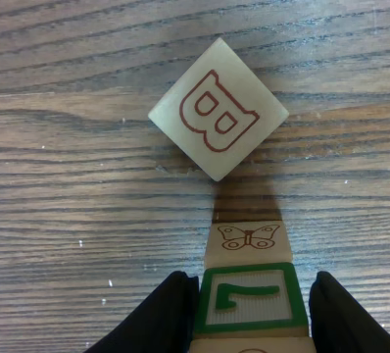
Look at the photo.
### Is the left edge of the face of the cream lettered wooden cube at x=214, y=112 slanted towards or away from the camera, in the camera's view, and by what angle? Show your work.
Normal (right, down, forward): x=-0.13, y=0.31, z=-0.94
Result: 4° away from the camera

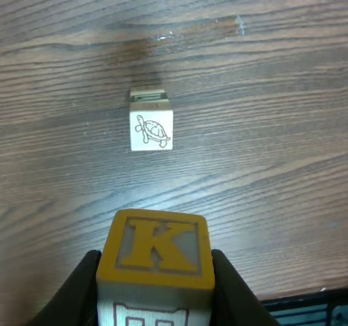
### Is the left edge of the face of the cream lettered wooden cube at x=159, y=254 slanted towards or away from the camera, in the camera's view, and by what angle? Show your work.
Normal (right, down, forward): x=0.07, y=-0.84, z=-0.54
Result: 3° towards the camera

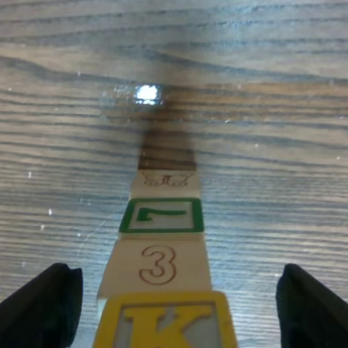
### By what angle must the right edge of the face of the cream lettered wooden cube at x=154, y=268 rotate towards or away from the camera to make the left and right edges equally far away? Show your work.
Normal (right, down, forward): x=0.01, y=-0.93, z=-0.36
Result: turn it 2° away from the camera

